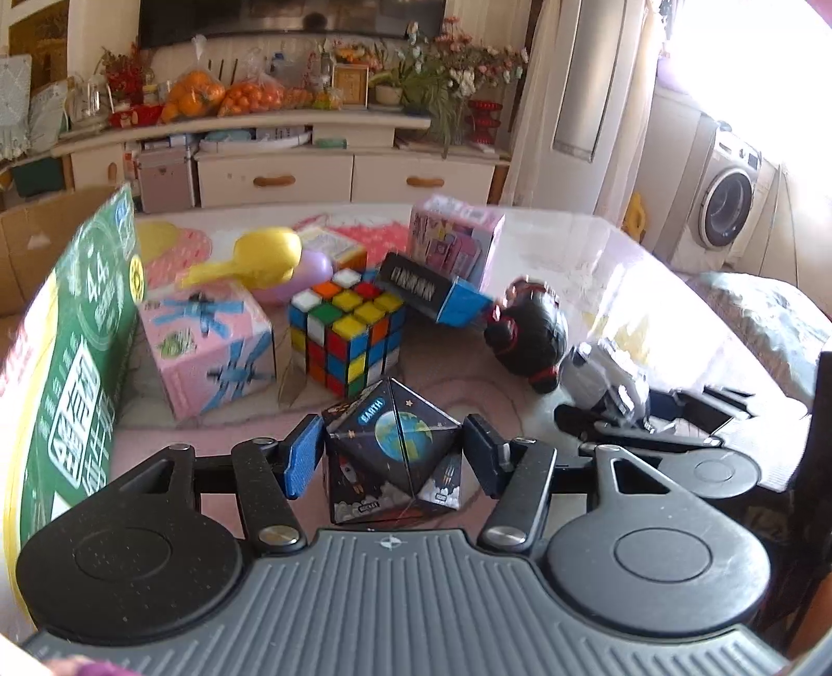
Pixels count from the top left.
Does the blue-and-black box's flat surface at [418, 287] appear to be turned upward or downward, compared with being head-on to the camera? up
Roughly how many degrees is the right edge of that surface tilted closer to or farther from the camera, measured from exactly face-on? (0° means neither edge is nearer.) closer by 34°
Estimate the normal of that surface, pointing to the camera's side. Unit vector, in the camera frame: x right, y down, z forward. [-0.56, -0.08, -0.83]
